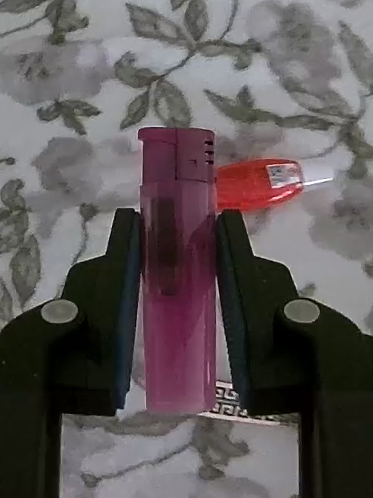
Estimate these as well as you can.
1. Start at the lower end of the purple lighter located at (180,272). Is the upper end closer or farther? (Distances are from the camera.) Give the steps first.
Ends: upper (181,127); lower (179,414)
Axis, lower to upper (right, down, forward): [0.01, -0.97, -0.22]
Result: Closer
